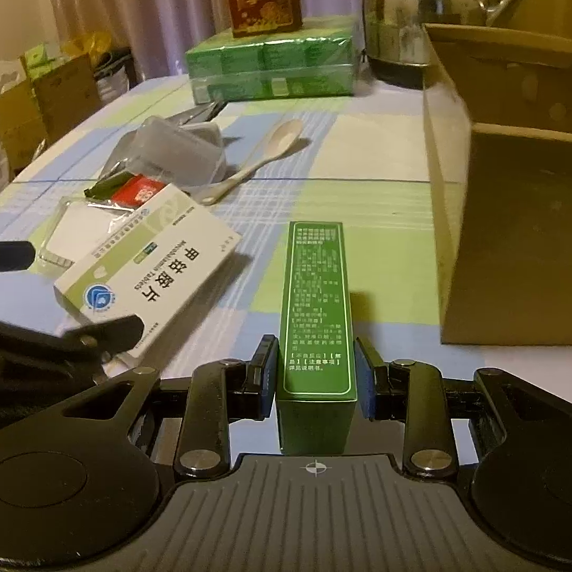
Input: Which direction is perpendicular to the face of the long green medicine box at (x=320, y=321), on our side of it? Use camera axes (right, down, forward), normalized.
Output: x=-0.06, y=-0.70, z=-0.71
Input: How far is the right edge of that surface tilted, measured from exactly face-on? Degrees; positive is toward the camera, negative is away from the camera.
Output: 0
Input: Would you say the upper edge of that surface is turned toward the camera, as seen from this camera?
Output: no
